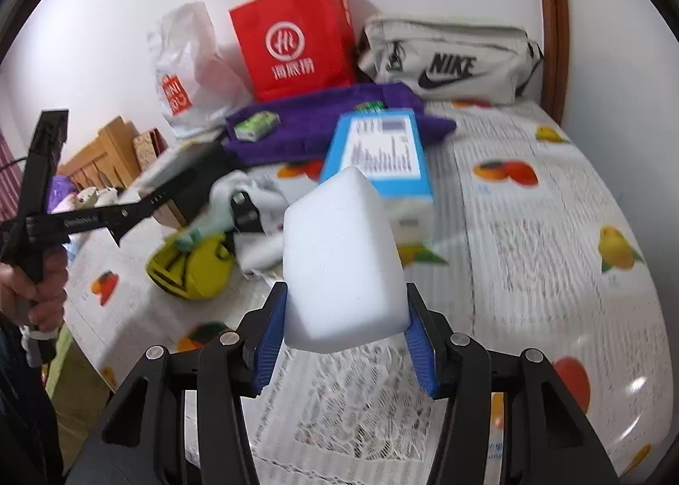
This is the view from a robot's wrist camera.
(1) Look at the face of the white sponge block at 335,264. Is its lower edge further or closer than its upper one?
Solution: Closer.
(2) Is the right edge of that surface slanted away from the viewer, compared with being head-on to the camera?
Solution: No.
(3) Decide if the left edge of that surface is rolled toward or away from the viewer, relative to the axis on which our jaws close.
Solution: Away from the viewer.
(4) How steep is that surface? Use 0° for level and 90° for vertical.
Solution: 25 degrees.
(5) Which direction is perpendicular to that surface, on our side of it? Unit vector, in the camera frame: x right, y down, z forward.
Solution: [-0.54, -0.41, -0.74]
